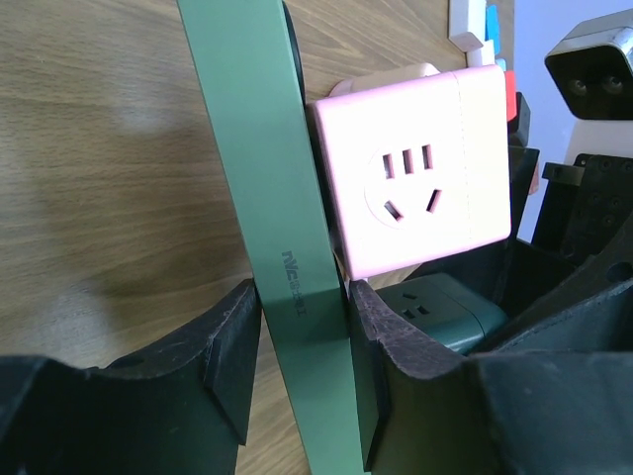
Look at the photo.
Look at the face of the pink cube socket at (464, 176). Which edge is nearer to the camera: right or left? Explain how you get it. Normal (right, down, forward): (0.14, 0.29, -0.95)
Result: The left edge.
